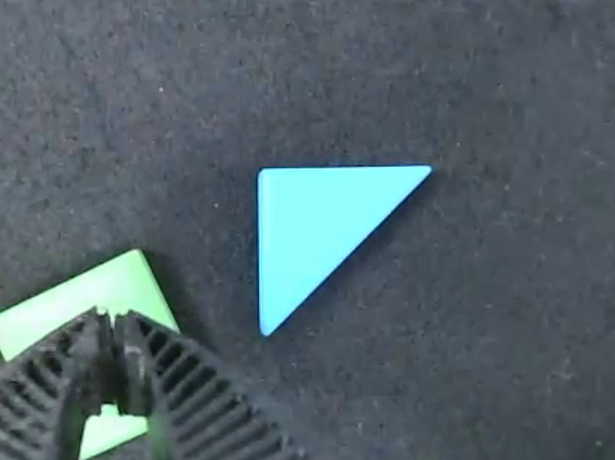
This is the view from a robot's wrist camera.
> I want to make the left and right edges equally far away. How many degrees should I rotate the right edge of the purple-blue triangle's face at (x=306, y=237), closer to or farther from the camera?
Turn it 7° closer to the camera.
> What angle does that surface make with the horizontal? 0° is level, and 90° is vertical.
2°.
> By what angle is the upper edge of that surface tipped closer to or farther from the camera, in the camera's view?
1° farther from the camera.
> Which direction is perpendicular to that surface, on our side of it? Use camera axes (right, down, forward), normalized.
x=0.13, y=-0.03, z=-0.99
